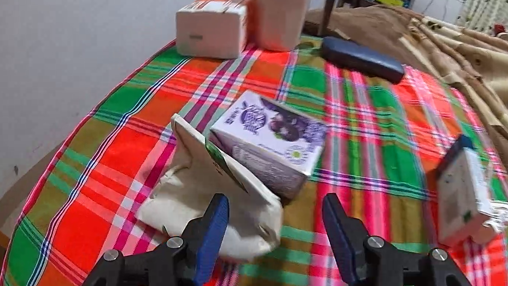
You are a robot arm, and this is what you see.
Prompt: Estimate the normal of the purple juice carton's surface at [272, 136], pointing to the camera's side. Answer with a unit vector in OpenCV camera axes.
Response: [0.05, -0.61, -0.79]

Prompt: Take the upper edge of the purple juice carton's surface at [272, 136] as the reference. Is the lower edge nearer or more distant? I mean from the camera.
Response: Nearer.

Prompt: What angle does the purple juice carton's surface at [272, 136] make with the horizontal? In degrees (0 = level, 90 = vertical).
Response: 4 deg.

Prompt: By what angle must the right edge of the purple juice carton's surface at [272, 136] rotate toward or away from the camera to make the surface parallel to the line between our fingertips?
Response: Turn it 7 deg toward the camera.

